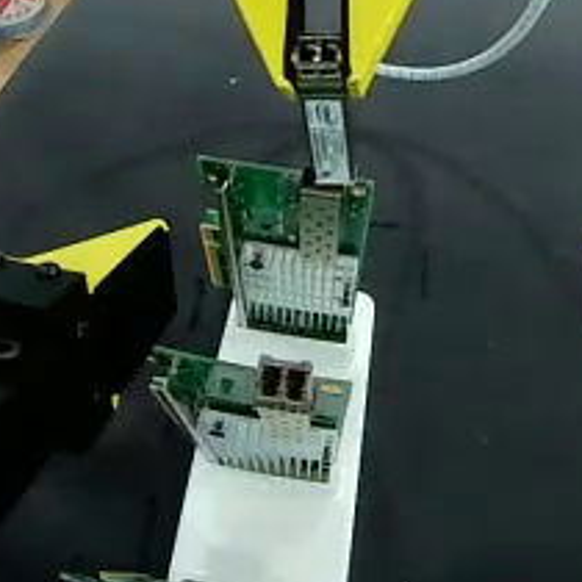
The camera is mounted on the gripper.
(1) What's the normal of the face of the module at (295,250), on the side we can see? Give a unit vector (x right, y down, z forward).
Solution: x=-0.20, y=0.84, z=-0.51
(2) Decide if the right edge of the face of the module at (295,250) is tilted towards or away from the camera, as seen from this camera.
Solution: towards the camera
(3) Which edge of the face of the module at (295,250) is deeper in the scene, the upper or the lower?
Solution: the lower edge
